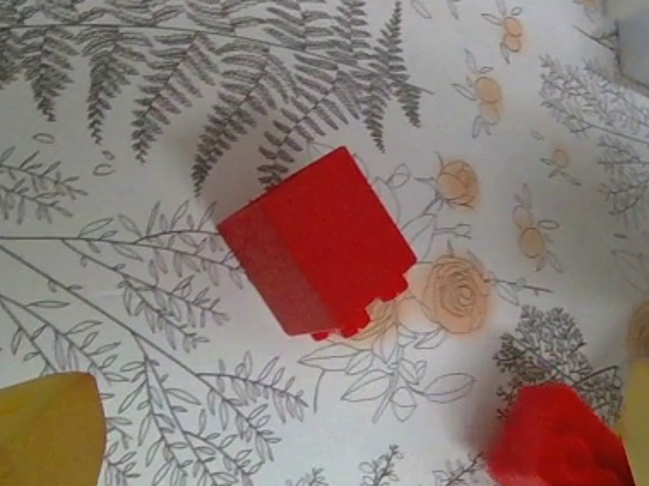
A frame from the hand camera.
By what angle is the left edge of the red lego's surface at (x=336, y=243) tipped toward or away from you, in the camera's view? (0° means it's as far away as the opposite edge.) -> toward by 29 degrees
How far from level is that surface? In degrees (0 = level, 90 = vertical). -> 1 degree
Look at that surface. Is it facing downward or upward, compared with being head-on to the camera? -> up
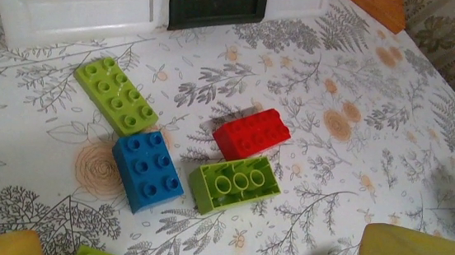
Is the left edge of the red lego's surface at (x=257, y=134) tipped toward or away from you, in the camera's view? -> toward
